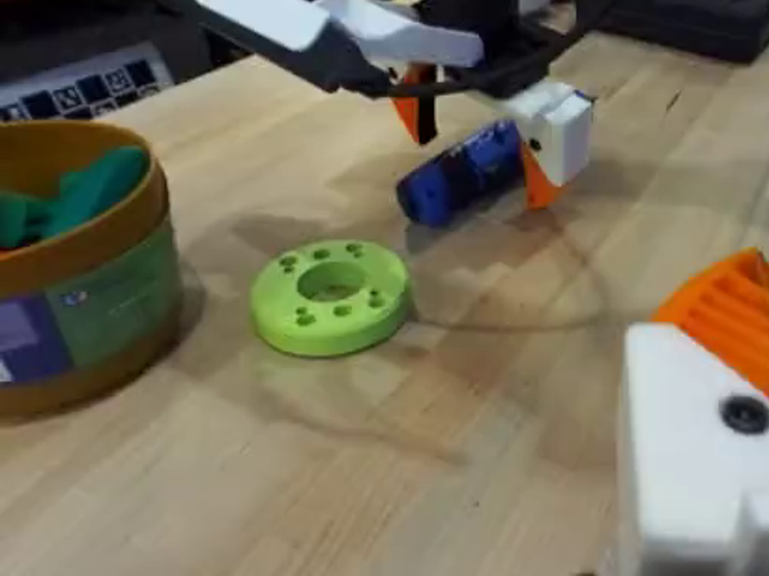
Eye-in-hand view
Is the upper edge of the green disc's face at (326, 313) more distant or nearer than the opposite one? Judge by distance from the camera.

More distant.

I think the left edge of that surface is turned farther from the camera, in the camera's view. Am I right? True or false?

True.

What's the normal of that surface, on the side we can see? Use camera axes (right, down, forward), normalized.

x=-0.10, y=-0.76, z=-0.64

